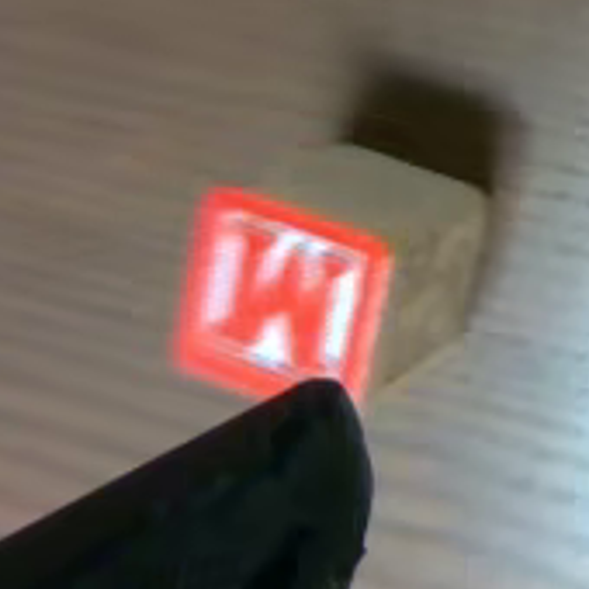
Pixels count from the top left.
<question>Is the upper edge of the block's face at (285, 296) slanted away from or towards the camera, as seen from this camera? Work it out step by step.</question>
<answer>Normal (right, down, forward): x=-0.59, y=0.29, z=-0.76
Result: towards</answer>
